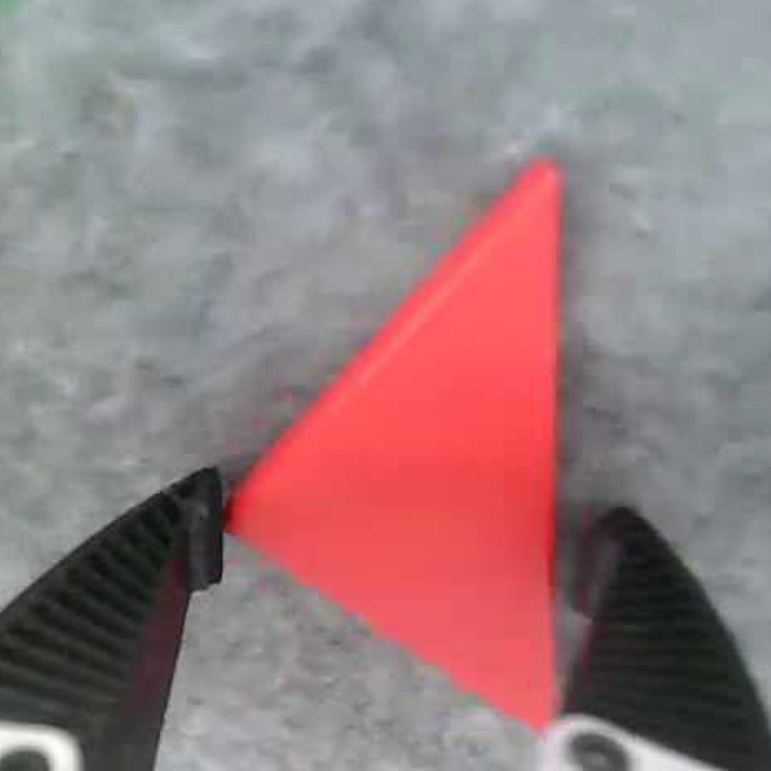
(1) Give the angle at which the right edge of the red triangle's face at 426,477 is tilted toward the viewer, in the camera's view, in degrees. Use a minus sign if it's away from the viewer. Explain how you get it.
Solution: Normal (right, down, forward): (0.02, 0.45, -0.89)
Result: -4
